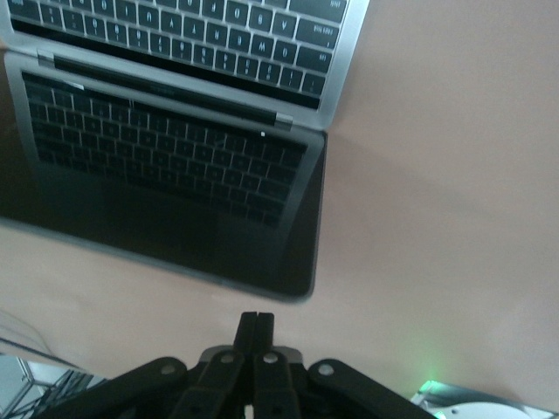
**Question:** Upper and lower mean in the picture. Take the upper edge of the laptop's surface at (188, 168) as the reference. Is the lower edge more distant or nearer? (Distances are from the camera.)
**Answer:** nearer

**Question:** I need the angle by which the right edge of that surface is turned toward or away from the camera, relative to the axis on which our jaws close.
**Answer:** away from the camera by 10°

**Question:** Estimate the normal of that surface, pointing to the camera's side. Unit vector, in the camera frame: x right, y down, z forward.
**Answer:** [0.17, -0.78, -0.60]

